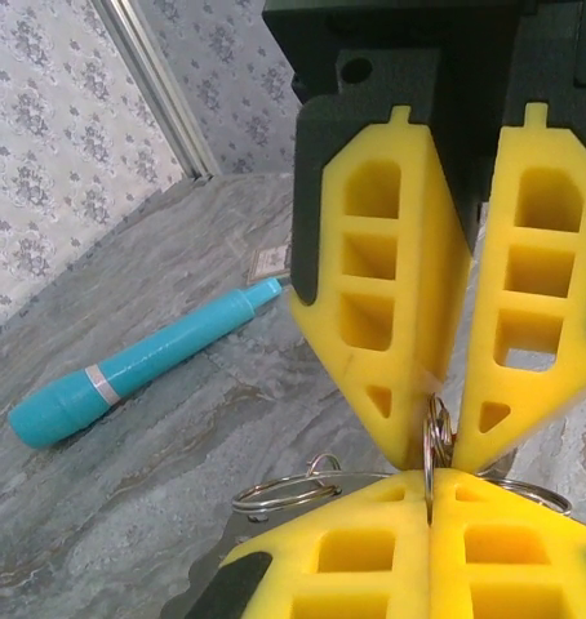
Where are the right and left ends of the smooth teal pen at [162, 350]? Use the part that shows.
[278, 282] and [17, 435]
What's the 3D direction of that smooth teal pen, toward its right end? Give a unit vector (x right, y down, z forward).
[0.81, -0.52, 0.28]
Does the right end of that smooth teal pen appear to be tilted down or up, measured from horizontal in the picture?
Up.
